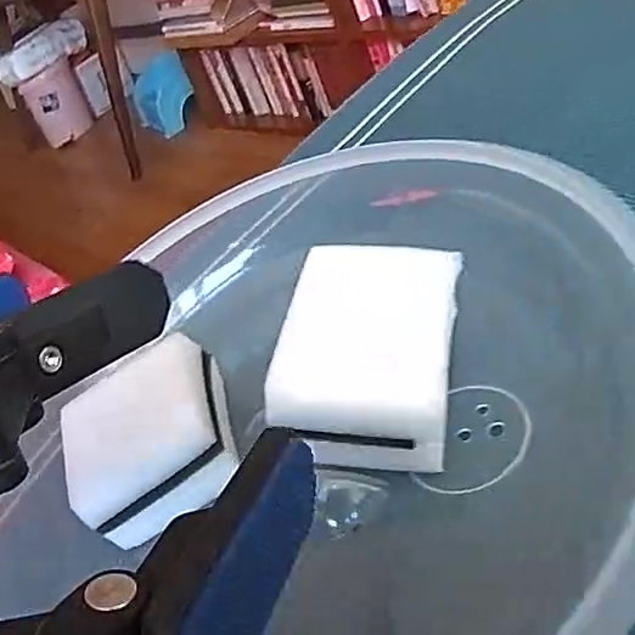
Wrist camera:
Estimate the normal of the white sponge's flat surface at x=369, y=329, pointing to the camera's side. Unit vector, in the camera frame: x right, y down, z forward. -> x=-0.16, y=-0.69, z=-0.70
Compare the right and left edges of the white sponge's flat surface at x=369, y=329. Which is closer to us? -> right
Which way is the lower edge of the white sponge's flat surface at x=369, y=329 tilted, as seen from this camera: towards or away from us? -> towards
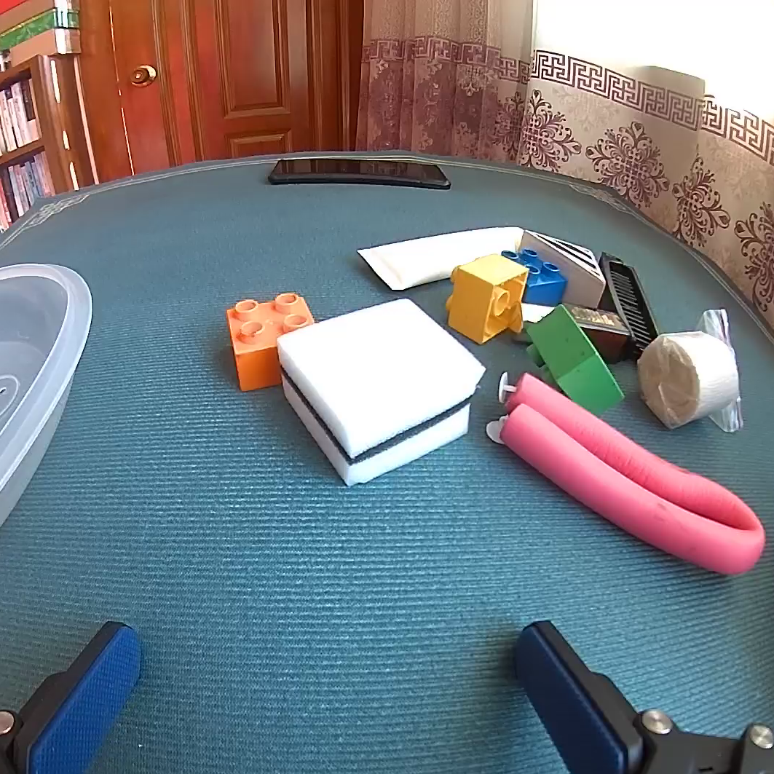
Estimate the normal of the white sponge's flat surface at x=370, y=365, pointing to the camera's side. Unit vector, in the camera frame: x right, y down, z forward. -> x=0.14, y=-0.69, z=-0.71
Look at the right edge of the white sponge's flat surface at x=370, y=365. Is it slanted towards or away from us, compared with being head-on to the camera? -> away
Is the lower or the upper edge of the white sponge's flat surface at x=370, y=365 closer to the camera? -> lower
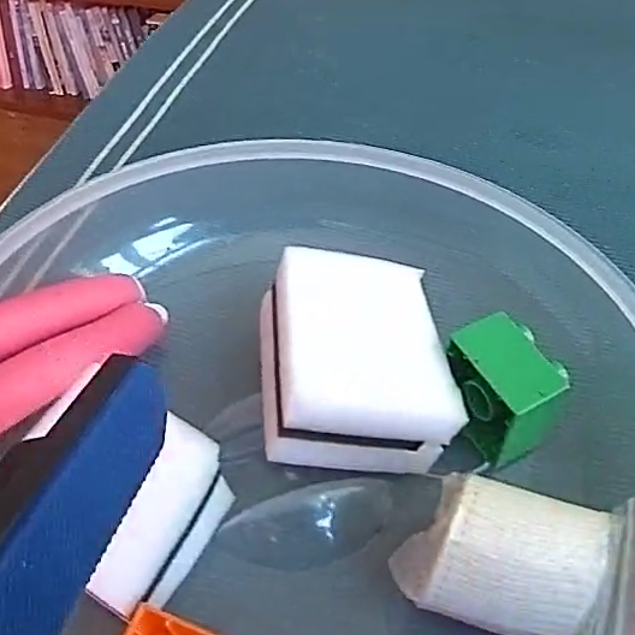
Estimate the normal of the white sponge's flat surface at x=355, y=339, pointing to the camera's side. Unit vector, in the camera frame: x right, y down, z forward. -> x=0.21, y=-0.65, z=-0.73
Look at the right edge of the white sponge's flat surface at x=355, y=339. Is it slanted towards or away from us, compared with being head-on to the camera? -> away
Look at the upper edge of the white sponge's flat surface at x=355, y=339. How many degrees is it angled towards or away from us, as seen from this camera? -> away by 40°
